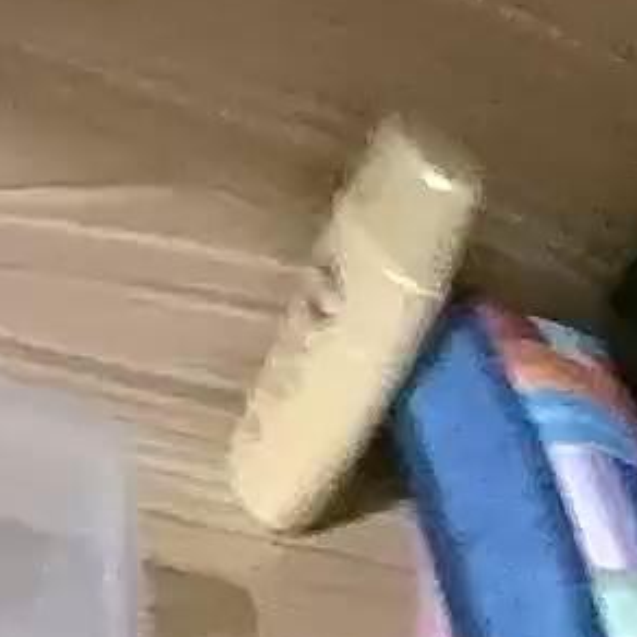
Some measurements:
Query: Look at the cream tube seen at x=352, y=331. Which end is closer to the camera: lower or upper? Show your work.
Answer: Ends: lower x=255, y=519; upper x=436, y=137
Axis, upper to lower (right, down, forward): x=-0.41, y=0.80, z=0.45
Result: Upper
